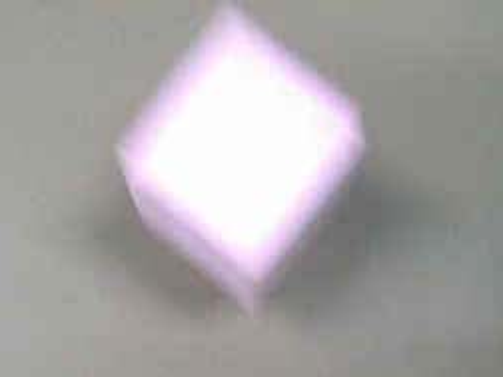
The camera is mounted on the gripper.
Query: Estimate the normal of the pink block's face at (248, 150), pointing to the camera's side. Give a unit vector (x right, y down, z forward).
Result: x=0.09, y=-0.33, z=-0.94
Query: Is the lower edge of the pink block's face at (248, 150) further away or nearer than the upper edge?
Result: Nearer
